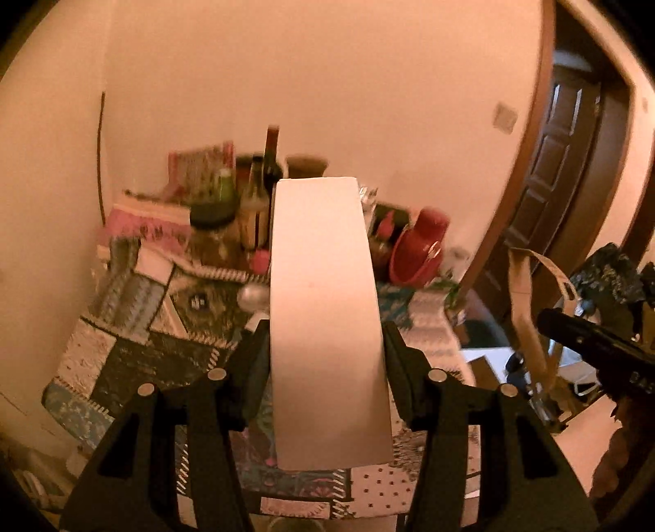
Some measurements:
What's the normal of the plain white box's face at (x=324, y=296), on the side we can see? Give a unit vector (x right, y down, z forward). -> (0.04, -0.44, -0.90)
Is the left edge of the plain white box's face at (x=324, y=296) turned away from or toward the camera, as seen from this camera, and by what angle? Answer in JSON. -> {"direction": "toward", "degrees": 2}
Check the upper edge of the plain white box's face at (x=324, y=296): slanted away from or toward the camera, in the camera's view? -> away
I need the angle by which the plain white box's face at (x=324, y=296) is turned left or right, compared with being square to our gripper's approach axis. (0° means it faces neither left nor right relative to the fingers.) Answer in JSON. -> {"direction": "right", "degrees": 2}
